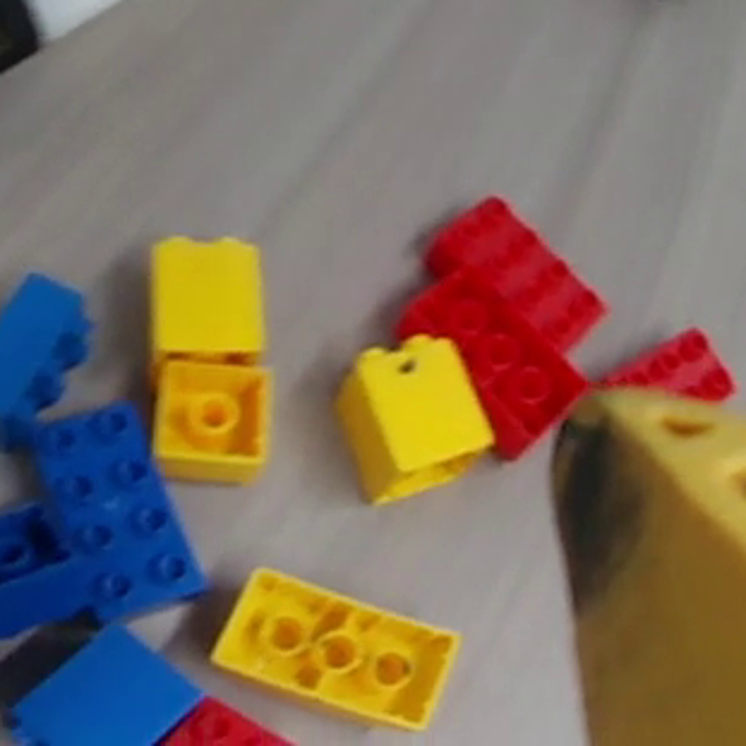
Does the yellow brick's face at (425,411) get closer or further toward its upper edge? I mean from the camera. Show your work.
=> Normal (right, down, forward): x=0.25, y=-0.41, z=-0.88
Result: Further
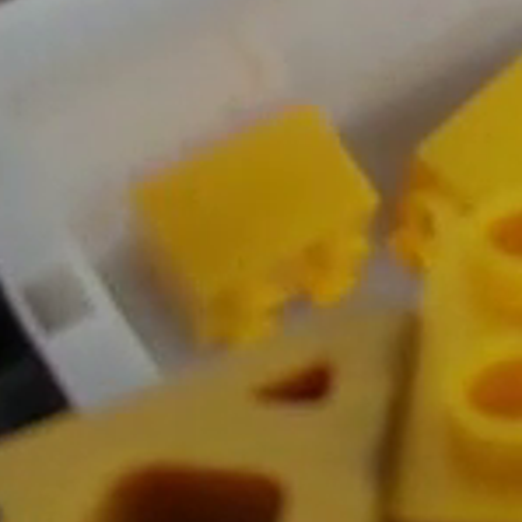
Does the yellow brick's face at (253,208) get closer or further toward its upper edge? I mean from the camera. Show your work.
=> Normal (right, down, forward): x=0.09, y=-0.30, z=-0.95
Result: Further
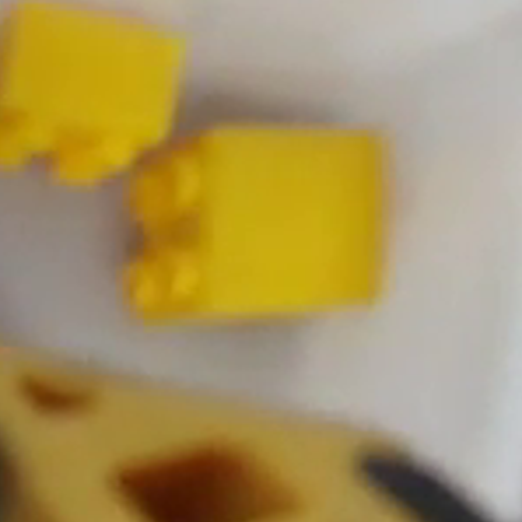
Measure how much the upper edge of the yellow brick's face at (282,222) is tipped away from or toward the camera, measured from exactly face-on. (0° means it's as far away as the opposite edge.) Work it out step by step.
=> Normal (right, down, forward): x=0.45, y=-0.06, z=-0.89
Result: Away by 6°
